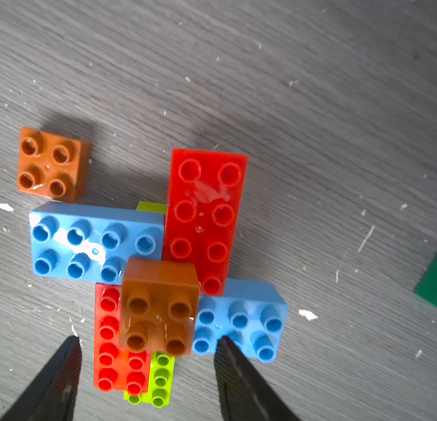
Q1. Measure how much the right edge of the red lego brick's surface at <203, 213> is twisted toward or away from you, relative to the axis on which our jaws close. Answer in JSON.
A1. {"direction": "toward", "degrees": 3}

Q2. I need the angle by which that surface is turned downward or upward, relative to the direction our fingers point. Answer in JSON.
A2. {"direction": "up", "degrees": 10}

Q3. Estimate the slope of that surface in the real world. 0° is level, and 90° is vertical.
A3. 1°

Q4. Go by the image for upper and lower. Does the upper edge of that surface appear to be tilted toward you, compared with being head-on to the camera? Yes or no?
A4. Yes

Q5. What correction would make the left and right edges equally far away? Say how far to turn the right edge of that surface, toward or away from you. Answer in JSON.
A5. {"turn": "toward", "degrees": 9}

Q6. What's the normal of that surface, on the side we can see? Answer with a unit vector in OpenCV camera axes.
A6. (0.20, 0.28, -0.94)

